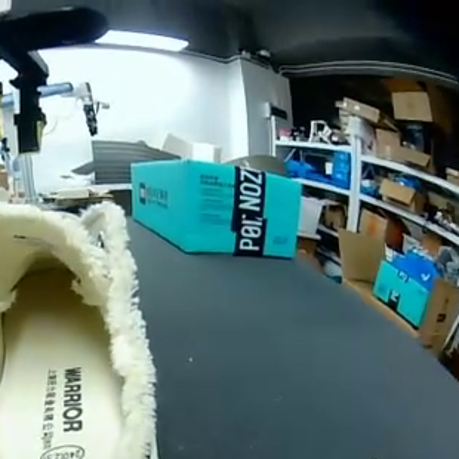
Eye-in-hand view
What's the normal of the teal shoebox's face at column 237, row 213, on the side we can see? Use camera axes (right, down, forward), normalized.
x=0.49, y=0.21, z=-0.84

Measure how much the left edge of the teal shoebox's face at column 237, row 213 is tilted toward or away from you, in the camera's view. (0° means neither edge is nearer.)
toward me by 32 degrees

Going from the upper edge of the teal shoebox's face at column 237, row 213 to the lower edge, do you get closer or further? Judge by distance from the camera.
further

